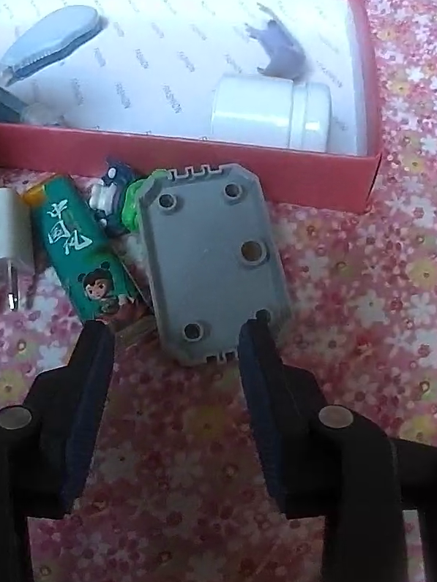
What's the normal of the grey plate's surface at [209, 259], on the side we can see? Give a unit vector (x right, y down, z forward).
[0.12, -0.20, -0.97]
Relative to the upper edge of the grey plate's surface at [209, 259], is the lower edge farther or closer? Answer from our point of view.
closer
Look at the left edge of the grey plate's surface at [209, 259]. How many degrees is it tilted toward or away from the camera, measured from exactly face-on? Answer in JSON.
{"direction": "toward", "degrees": 6}
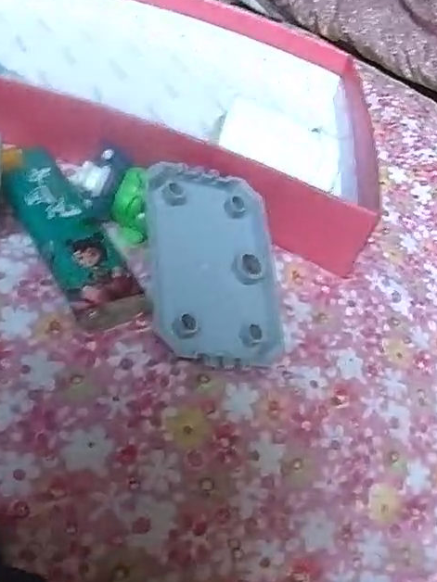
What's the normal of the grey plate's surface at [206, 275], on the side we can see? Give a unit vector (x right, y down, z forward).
[0.47, -0.40, -0.79]
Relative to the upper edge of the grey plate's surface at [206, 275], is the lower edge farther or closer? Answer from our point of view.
closer
